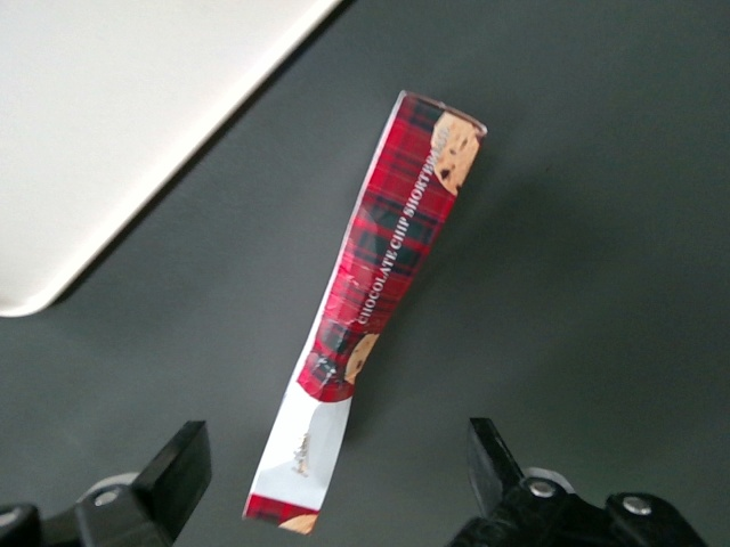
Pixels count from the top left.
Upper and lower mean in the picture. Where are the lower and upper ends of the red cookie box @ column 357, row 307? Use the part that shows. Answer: column 266, row 524 and column 443, row 104
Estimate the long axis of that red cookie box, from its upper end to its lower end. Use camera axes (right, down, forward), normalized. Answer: (-0.37, 0.89, 0.25)
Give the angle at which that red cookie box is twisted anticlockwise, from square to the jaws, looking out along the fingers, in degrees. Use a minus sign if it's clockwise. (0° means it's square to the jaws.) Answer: -23
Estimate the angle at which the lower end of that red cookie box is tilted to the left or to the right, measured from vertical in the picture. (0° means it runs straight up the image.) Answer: 23 degrees to the left
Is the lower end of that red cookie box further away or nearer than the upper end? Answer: Further away
